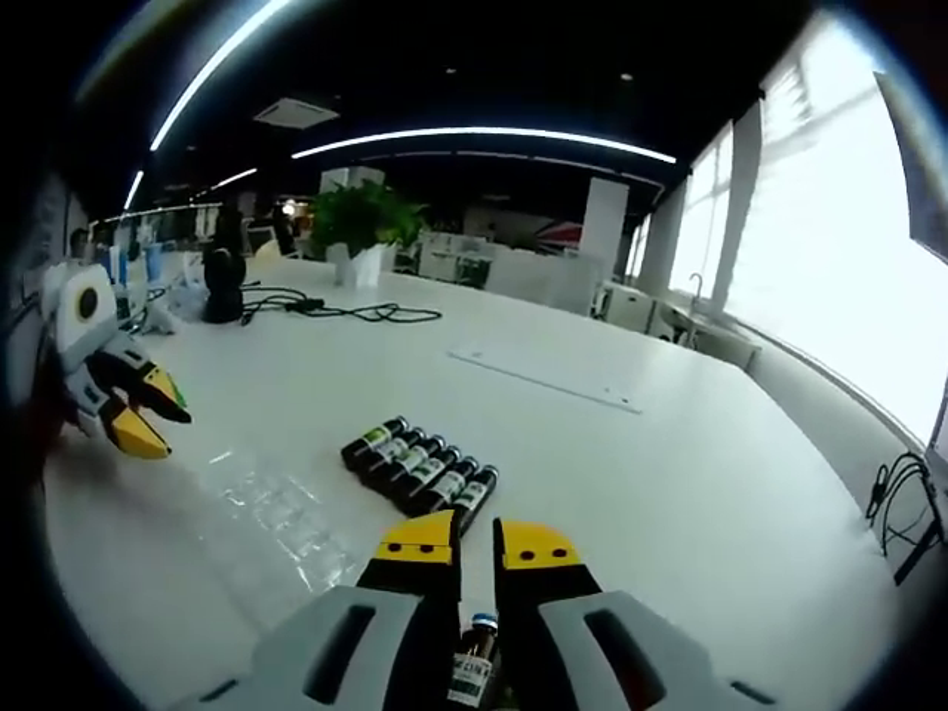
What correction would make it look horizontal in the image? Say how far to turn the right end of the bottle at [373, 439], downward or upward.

Turn it down by 30°.

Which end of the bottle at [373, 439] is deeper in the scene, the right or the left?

Right.

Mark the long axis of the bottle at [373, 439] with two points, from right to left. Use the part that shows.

[406, 420] and [341, 457]

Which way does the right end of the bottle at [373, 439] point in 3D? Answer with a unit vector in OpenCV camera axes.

x=0.56, y=-0.27, z=0.78

